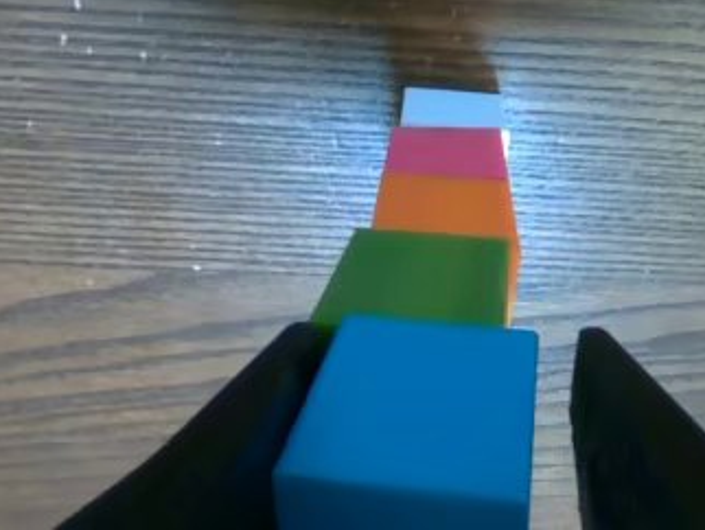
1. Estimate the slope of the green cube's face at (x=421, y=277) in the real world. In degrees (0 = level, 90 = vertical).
84°
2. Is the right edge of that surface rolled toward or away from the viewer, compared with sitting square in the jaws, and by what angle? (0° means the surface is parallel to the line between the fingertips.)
1° away
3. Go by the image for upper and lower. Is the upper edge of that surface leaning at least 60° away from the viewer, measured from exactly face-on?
Nope
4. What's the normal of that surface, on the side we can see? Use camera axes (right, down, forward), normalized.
x=-0.03, y=-0.79, z=-0.61
